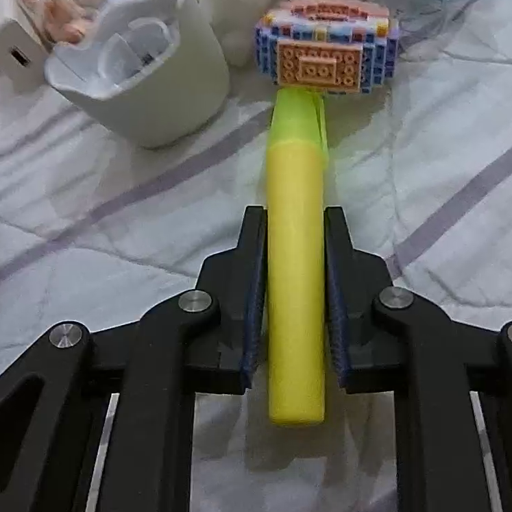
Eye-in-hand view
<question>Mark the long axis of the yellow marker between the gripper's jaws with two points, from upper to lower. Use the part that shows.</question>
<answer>(x=295, y=88) and (x=293, y=426)</answer>
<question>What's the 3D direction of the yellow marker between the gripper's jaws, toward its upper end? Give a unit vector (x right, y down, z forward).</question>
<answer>[0.05, -0.94, 0.33]</answer>
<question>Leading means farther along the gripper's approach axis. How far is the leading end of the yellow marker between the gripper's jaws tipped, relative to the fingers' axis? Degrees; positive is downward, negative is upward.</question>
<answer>-37</answer>
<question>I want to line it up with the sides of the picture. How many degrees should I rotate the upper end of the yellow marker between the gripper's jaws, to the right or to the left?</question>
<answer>0°</answer>
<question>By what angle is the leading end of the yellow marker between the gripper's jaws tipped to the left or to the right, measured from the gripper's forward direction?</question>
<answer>Right by 1°</answer>
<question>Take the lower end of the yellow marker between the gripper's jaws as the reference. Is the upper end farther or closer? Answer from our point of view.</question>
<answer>Farther</answer>
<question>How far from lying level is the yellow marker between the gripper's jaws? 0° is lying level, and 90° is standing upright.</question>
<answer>0°</answer>
